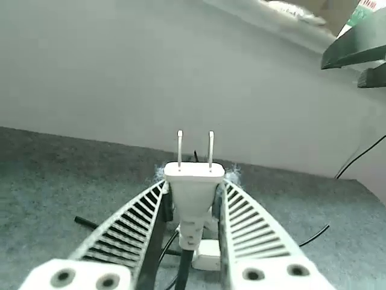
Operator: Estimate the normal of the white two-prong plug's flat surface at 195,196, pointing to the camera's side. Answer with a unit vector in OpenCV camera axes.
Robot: [-0.05, 0.45, -0.89]
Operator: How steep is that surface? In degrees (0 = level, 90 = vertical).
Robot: 90 deg
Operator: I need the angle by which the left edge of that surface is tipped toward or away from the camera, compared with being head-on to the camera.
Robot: Away from the camera by 3 deg
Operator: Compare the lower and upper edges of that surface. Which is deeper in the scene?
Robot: The lower edge
